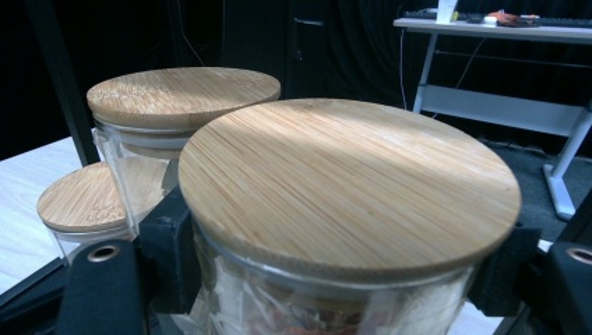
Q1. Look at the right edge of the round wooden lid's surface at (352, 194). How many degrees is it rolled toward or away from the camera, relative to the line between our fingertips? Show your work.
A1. Normal (right, down, forward): (0.04, -0.83, -0.56)
Line between the fingertips: (1.00, 0.01, 0.01)
Result: 2 deg away from the camera

